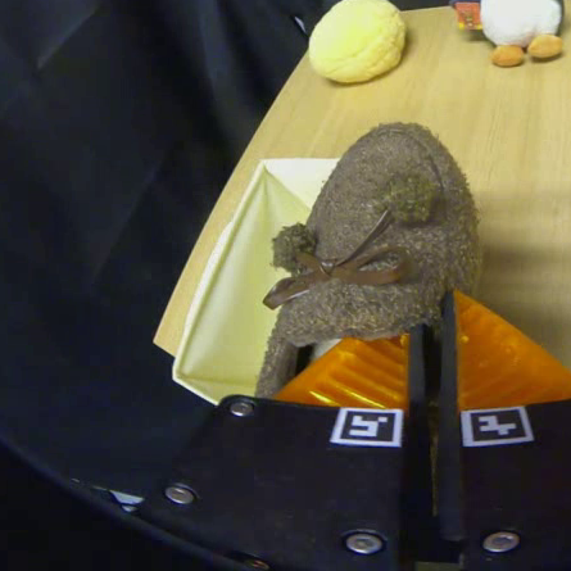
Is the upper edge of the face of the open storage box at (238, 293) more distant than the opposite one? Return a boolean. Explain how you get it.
Normal (right, down, forward): x=0.71, y=0.18, z=-0.69
Result: false
